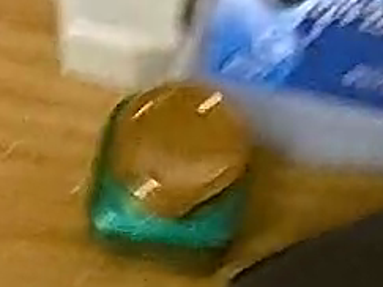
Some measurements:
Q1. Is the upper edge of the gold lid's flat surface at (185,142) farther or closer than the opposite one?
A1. farther

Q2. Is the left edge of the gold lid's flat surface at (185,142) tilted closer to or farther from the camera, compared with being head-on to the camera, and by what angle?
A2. closer by 6°

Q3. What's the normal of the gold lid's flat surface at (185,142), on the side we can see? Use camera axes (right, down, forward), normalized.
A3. (0.10, -0.38, -0.92)

